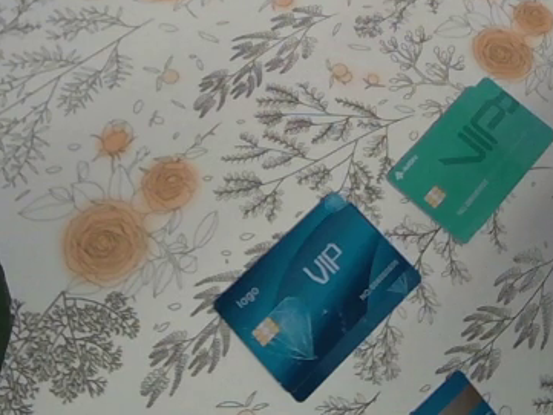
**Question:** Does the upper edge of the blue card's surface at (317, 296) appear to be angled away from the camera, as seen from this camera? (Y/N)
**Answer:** Y

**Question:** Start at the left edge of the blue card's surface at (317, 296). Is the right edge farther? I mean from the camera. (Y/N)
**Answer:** Y

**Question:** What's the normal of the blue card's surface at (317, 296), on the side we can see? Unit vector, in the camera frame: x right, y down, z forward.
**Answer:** (0.09, -0.34, -0.94)

